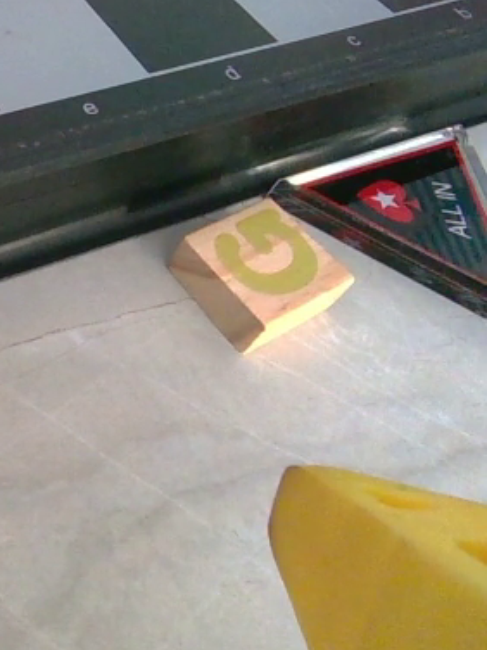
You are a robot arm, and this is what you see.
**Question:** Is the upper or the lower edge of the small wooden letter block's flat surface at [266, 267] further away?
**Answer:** Upper

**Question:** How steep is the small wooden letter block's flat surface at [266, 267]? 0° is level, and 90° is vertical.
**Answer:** 0 degrees

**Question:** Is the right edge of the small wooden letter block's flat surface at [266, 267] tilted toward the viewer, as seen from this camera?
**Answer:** No

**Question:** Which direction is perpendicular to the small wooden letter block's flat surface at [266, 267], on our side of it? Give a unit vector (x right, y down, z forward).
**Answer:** x=0.40, y=-0.51, z=-0.77

